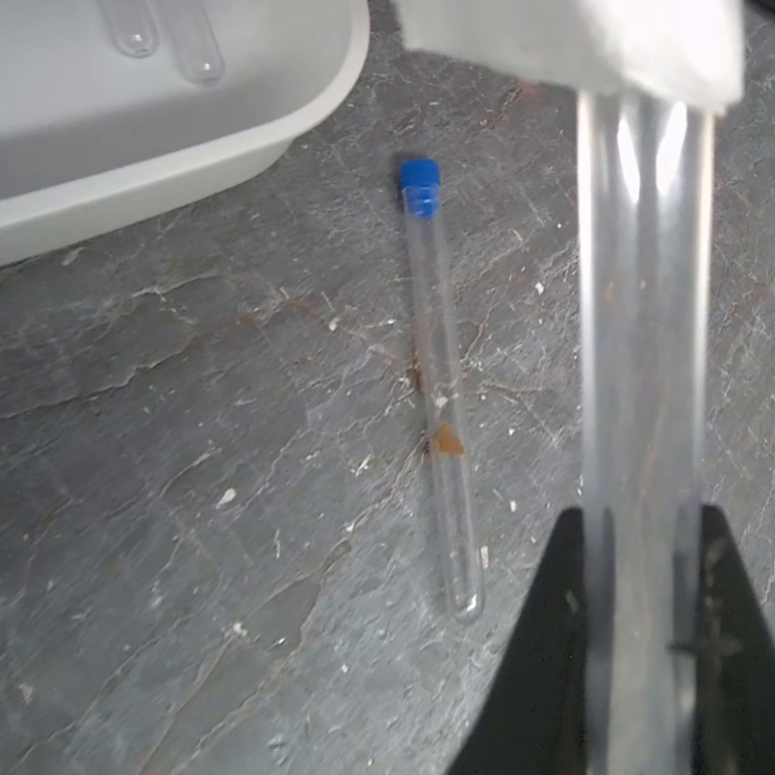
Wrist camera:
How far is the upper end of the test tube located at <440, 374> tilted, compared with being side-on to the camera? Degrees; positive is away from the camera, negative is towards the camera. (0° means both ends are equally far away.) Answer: 8
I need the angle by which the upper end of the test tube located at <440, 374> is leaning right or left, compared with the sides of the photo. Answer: Left by 6°.
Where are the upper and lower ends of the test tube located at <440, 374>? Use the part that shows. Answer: <418, 158> and <465, 621>
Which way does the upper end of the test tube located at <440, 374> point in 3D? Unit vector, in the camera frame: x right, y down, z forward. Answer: [-0.13, -0.98, 0.12]
